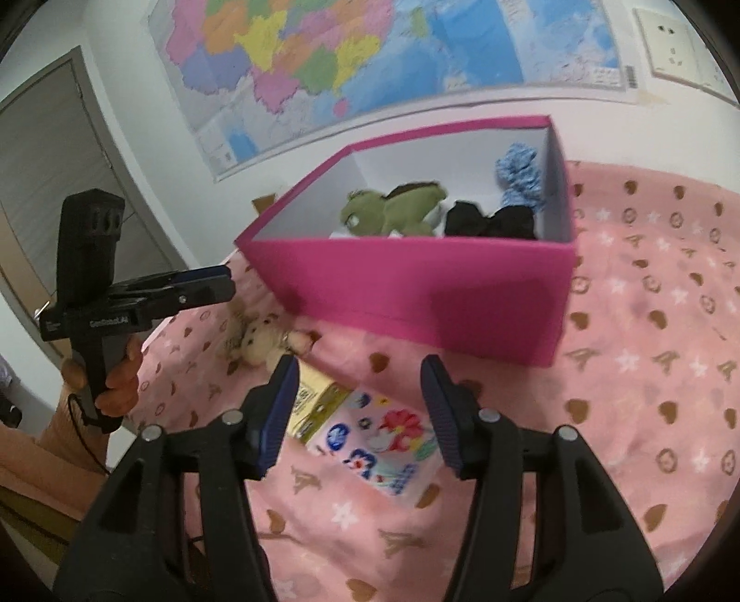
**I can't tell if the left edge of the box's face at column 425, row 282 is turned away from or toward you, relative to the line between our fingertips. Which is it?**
Away from me

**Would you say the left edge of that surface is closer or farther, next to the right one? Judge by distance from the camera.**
Farther

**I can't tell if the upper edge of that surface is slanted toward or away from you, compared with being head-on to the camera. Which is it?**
Toward me

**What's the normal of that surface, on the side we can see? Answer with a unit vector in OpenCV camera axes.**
(-0.47, 0.73, -0.50)

